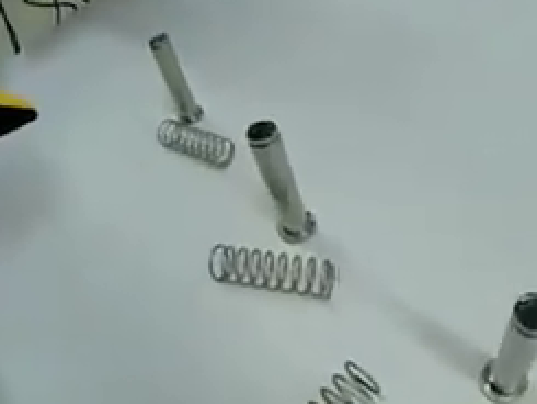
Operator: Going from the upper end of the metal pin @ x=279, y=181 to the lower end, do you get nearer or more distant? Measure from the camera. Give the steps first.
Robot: Ends: lower x=303, y=240; upper x=257, y=121
Axis, upper to lower (right, down, forward): (0.28, 0.62, 0.73)
Result: more distant
